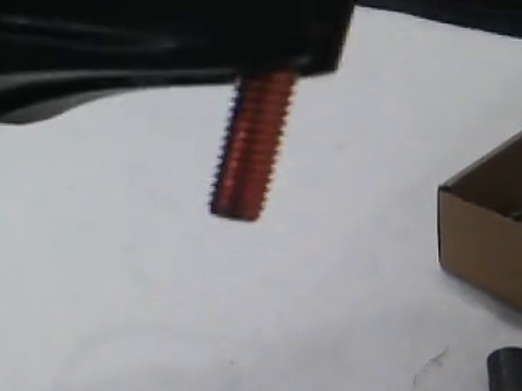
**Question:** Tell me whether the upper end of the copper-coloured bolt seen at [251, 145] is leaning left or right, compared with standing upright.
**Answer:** Right.

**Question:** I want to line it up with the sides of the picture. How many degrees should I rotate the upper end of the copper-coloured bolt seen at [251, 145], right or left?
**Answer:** Turn it left by 12°.

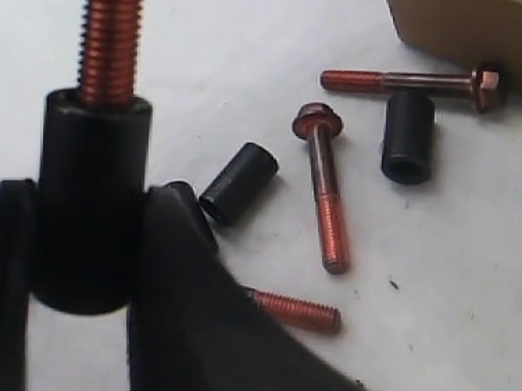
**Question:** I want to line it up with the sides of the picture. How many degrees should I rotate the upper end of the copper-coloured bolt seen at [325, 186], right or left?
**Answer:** Turn it right by 9°.

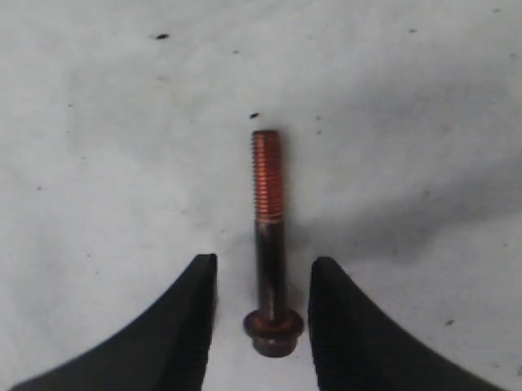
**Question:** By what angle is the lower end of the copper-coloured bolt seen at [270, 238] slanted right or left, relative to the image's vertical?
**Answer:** Right by 2°.

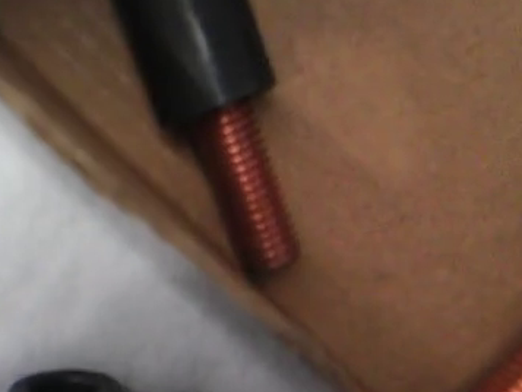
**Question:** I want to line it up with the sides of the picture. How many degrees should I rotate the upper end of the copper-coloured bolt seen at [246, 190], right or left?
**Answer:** Turn it right by 21°.

